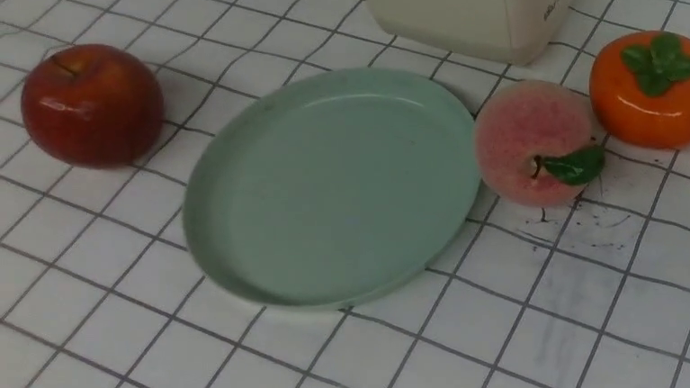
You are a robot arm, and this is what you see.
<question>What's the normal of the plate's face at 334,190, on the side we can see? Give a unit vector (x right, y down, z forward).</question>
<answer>(-0.30, -0.55, -0.78)</answer>
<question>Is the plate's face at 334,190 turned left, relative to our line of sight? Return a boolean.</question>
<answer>True</answer>
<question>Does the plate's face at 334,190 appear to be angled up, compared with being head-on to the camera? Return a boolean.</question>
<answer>True</answer>
